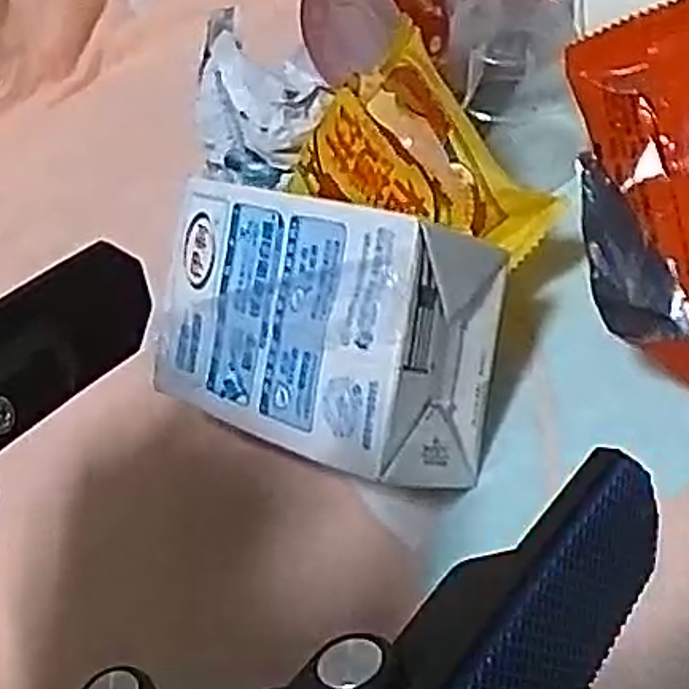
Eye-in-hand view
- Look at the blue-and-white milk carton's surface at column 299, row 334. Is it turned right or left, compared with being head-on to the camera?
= left
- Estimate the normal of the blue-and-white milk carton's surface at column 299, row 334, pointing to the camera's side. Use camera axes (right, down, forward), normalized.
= x=-0.71, y=-0.11, z=-0.70
